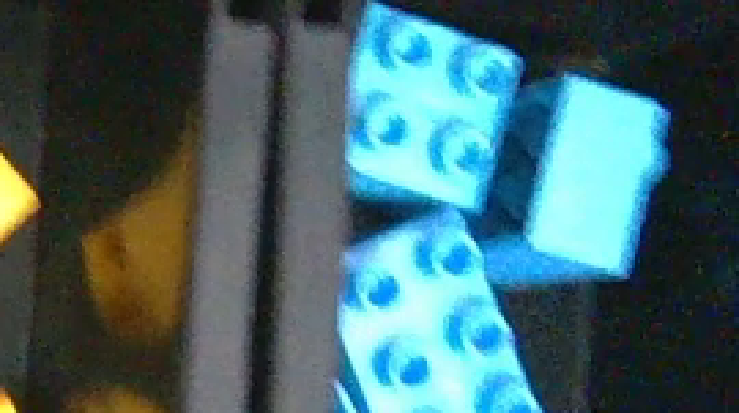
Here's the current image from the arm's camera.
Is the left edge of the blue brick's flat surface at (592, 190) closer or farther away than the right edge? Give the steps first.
Normal (right, down, forward): x=0.49, y=-0.12, z=-0.86
Result: Closer
